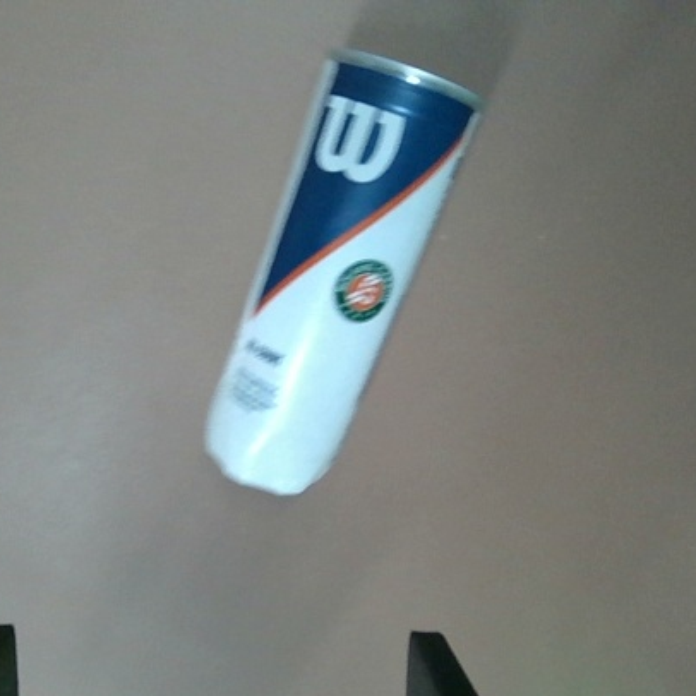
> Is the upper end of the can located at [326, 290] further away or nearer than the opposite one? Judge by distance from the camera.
Nearer
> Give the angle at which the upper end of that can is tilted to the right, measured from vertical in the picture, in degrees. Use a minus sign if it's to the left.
21
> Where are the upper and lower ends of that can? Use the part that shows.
[410, 65] and [252, 487]
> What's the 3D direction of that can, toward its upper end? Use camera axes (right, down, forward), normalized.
(0.36, -0.90, -0.26)
